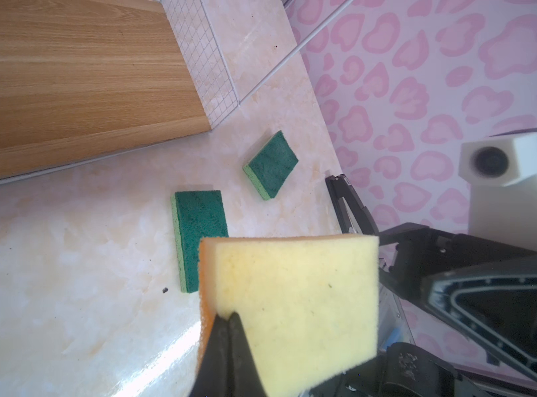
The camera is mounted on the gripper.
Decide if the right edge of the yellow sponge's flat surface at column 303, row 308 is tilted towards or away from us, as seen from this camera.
away
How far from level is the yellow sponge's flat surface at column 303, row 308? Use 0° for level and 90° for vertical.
14°
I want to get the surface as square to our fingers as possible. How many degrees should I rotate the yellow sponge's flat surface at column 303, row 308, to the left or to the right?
turn it 29° left
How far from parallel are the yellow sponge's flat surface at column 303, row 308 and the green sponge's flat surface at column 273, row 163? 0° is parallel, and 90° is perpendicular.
13°
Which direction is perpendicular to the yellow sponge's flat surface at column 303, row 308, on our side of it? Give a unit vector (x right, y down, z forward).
(0.61, -0.03, -0.79)
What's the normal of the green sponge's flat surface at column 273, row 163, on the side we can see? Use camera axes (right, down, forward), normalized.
(0.70, -0.21, -0.68)
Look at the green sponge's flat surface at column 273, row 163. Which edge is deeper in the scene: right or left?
right
